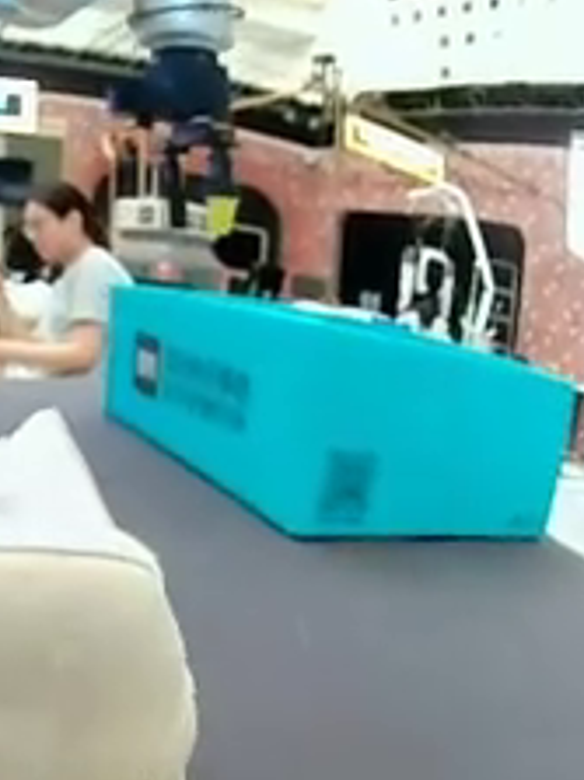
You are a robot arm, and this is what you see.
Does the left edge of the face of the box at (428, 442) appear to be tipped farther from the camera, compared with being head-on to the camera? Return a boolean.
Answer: false
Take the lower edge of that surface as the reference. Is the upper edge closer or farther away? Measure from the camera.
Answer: closer
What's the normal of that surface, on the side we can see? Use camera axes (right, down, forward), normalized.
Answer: [0.57, 0.19, -0.80]
